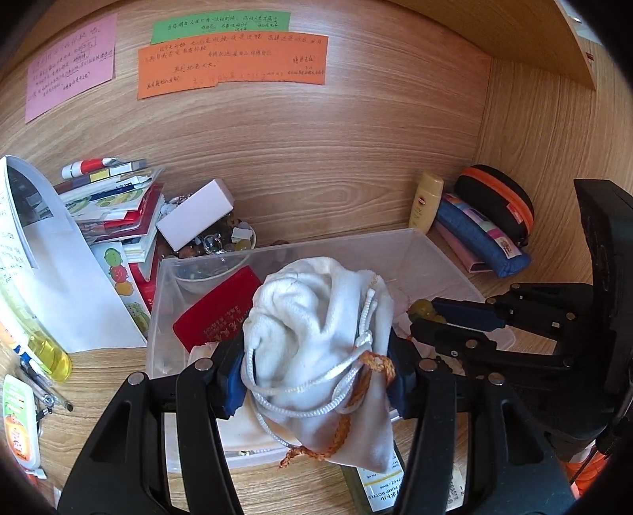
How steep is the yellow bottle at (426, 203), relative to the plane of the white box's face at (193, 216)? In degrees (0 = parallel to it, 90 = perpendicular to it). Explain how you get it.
Ends: upper (433, 174); lower (418, 231)
Axis, lower to upper (right, down, forward): x=0.05, y=-0.80, z=-0.59
Other normal: x=0.33, y=0.38, z=-0.86
Result: 13 deg
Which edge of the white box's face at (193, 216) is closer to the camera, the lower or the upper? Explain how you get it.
Normal (right, down, forward): x=0.33, y=0.38, z=-0.86
Result: the upper edge
